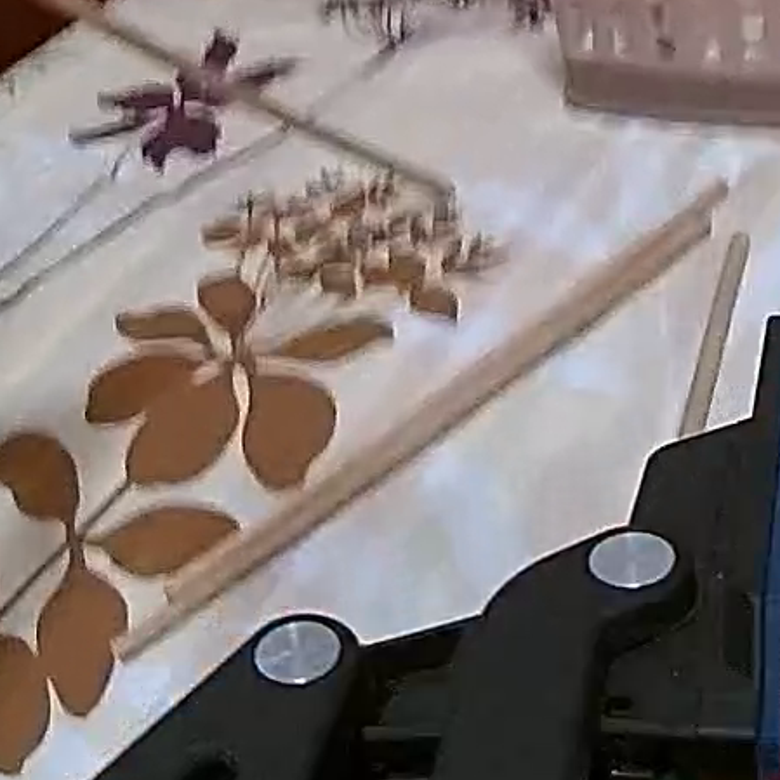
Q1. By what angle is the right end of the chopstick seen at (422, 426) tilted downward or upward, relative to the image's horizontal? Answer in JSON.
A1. {"direction": "up", "degrees": 36}

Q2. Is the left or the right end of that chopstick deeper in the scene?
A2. right

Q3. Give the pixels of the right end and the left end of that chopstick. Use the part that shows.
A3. (733, 196) and (117, 649)

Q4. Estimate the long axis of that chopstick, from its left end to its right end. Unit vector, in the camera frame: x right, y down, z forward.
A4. [0.80, -0.57, 0.19]

